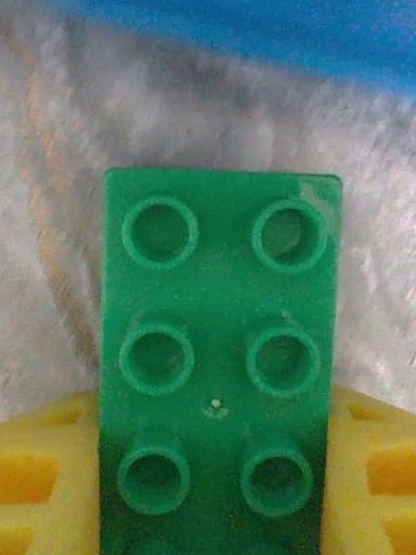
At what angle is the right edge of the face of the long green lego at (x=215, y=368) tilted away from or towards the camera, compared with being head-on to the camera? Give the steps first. Normal (right, down, forward): [0.05, 0.16, -0.99]
Result: 3 degrees away.
